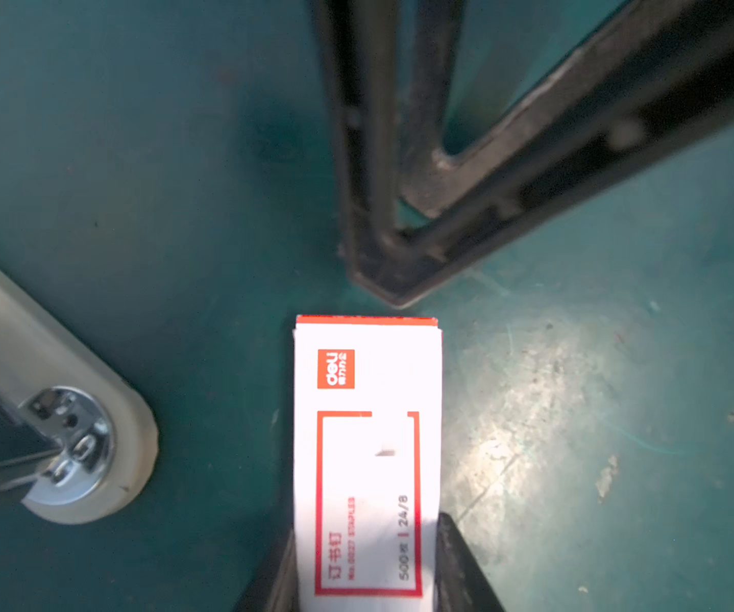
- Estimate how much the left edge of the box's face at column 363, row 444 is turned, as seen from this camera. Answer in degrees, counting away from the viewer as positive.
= 0
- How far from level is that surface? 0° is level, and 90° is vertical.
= 2°
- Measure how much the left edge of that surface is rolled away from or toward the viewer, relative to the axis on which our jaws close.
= 0°
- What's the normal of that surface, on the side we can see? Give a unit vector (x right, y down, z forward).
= [0.02, -0.11, -0.99]
